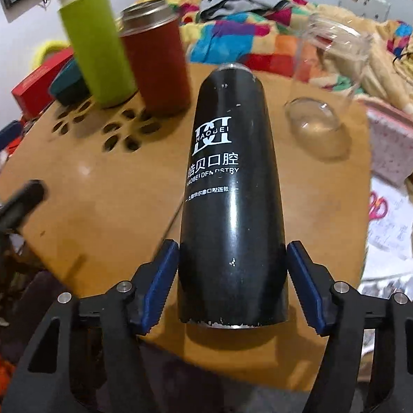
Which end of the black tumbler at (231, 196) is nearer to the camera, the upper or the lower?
lower
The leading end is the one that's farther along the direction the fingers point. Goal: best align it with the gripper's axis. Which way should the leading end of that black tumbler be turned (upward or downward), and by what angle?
turn it down by 47°
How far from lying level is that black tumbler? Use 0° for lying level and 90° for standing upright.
0°
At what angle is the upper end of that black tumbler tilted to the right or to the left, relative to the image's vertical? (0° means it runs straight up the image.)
left by 1°
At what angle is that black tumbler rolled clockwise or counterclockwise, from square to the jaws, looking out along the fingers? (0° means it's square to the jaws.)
CCW by 1°
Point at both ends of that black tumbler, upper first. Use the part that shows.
(229, 64) and (232, 328)
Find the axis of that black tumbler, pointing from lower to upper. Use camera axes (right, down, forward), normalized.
x=0.04, y=-0.91, z=0.40
